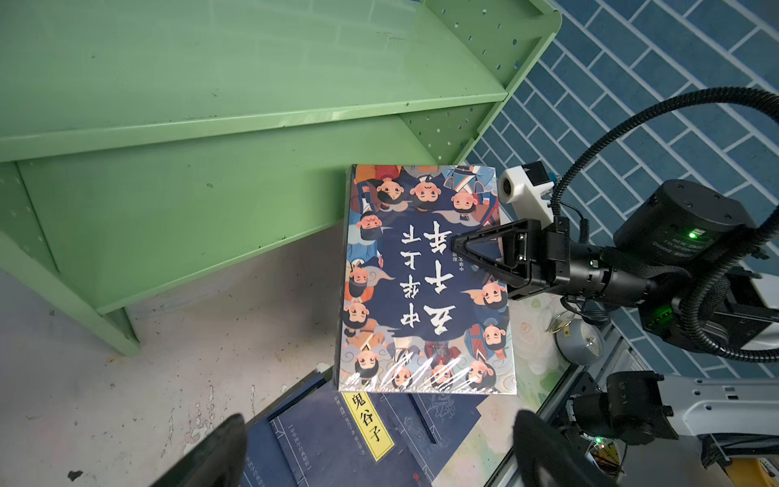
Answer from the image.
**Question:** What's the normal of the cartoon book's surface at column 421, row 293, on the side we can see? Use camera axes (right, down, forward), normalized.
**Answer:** (0.10, -0.36, -0.93)

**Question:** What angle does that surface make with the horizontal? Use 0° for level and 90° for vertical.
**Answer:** 23 degrees

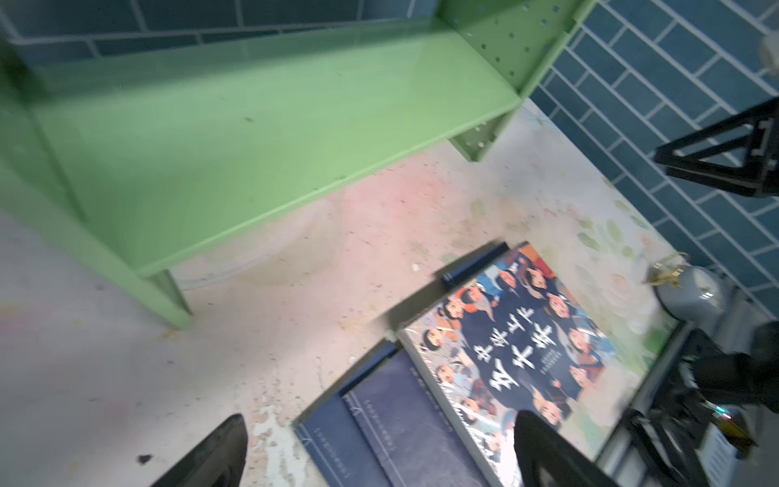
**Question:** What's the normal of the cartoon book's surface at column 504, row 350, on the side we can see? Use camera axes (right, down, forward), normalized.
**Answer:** (0.28, -0.48, -0.83)

